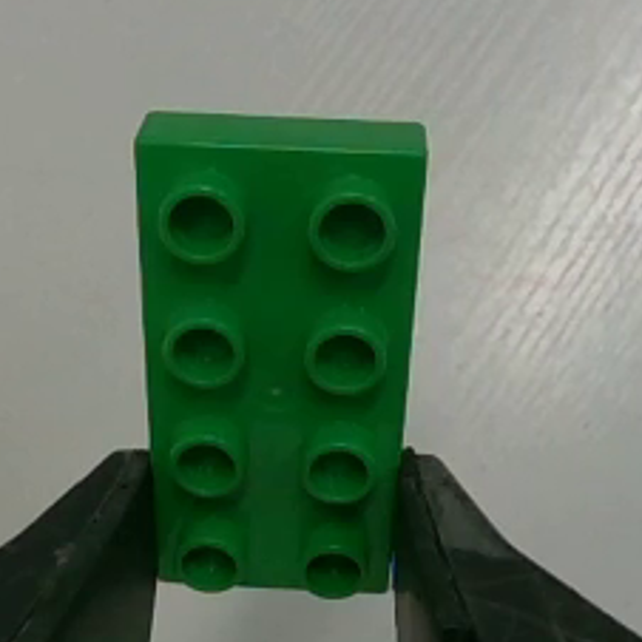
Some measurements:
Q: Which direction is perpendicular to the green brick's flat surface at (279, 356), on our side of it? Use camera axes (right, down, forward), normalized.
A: x=-0.04, y=0.44, z=-0.90
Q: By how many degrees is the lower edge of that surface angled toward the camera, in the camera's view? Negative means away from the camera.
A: -28
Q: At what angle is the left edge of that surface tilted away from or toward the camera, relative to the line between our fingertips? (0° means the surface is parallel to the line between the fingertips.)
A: 3 degrees away
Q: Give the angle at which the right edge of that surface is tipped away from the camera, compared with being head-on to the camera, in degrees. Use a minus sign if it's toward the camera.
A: -5
